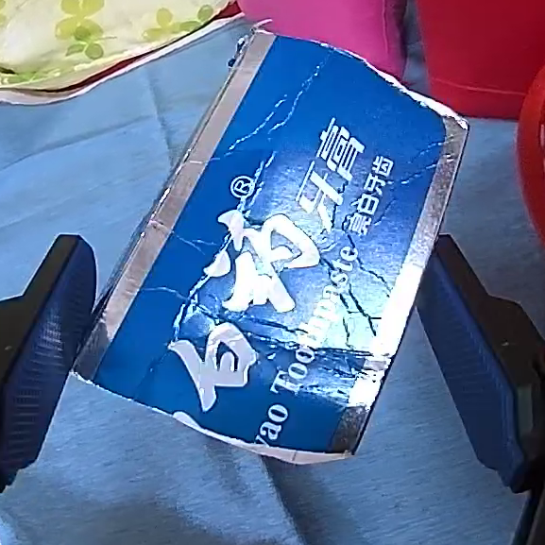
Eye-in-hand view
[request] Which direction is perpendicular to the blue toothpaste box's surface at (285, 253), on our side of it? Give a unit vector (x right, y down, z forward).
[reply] x=0.09, y=-0.23, z=-0.97
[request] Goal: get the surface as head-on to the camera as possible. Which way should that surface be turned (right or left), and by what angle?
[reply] turn it 6 degrees left
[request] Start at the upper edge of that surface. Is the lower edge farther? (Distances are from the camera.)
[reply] no
